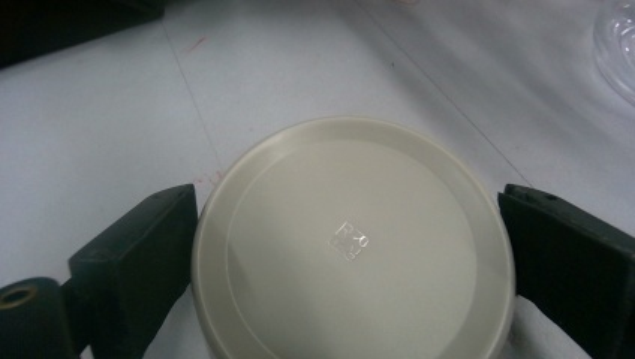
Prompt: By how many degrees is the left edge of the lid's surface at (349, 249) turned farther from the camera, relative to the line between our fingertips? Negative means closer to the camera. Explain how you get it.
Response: Normal (right, down, forward): (-0.03, -0.49, -0.87)
Line between the fingertips: (1.00, 0.01, 0.01)
Result: 2

